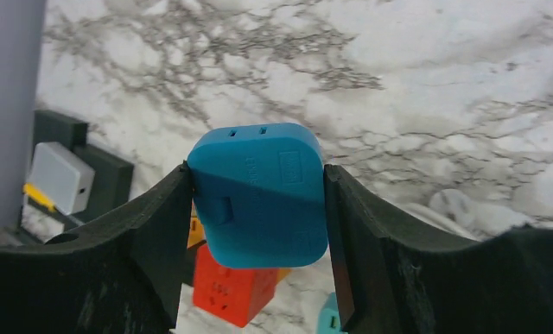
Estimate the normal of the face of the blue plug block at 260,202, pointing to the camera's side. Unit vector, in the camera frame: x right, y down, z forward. [-0.10, 0.47, -0.88]
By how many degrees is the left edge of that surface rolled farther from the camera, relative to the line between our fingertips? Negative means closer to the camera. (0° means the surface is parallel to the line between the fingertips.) 5
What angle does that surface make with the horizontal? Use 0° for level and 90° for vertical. 28°
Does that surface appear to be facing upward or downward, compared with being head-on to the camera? down
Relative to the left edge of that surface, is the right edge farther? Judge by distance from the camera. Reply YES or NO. NO
